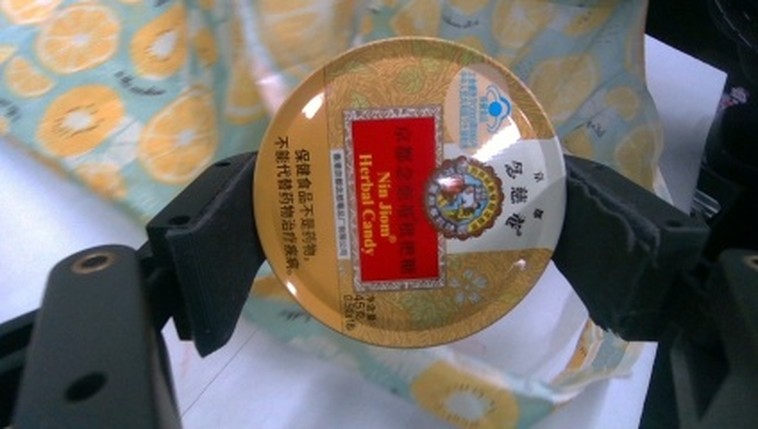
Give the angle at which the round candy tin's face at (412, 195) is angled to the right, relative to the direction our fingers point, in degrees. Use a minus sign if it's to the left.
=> 0
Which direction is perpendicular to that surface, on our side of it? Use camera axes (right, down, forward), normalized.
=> (0.00, 0.02, -1.00)
